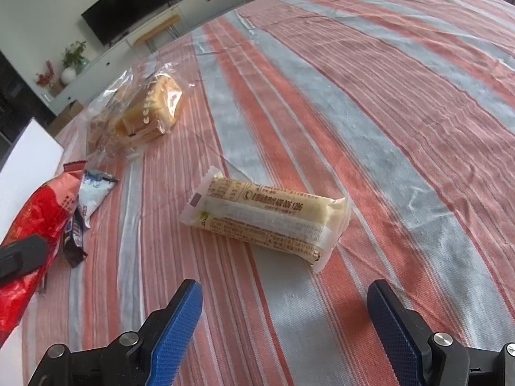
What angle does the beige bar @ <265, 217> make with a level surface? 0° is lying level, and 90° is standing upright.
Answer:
1 degree.
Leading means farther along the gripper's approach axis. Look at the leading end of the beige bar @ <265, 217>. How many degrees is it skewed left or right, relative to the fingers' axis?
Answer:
57 degrees left.
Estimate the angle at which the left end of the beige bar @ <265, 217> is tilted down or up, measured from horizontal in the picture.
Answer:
16 degrees up.
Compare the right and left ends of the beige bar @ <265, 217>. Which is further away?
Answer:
Left.
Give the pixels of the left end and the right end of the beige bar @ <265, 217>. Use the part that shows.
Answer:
<184, 193> and <346, 240>
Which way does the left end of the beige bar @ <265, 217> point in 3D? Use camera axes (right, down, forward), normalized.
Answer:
[-0.79, -0.18, 0.59]
